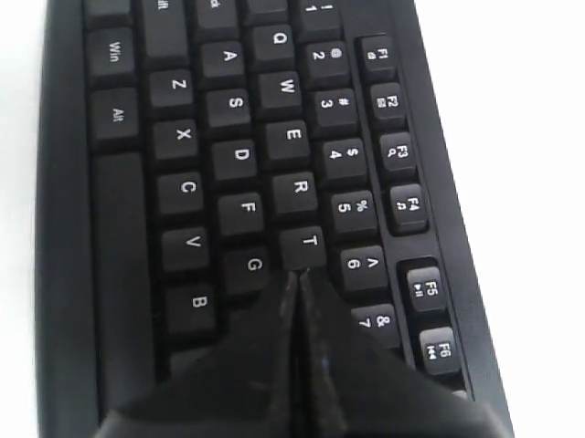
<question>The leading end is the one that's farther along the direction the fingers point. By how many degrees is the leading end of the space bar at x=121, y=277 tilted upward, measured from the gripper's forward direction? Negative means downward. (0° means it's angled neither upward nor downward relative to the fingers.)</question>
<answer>57</answer>
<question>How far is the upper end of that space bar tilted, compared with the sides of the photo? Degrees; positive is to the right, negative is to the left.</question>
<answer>-3</answer>
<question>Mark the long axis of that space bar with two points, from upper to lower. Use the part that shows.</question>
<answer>x=114, y=154 and x=129, y=408</answer>
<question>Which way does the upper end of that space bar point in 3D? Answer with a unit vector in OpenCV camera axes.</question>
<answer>(-0.15, -0.97, 0.18)</answer>
